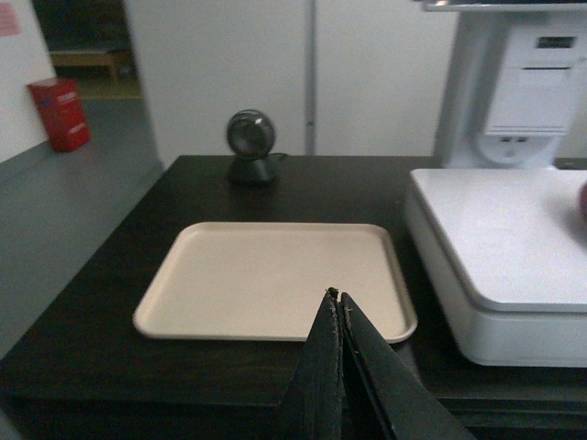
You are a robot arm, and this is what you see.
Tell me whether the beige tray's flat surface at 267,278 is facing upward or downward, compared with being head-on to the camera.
Up
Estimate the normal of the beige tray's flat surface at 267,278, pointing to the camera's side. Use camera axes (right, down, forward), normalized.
[-0.03, -0.86, -0.51]
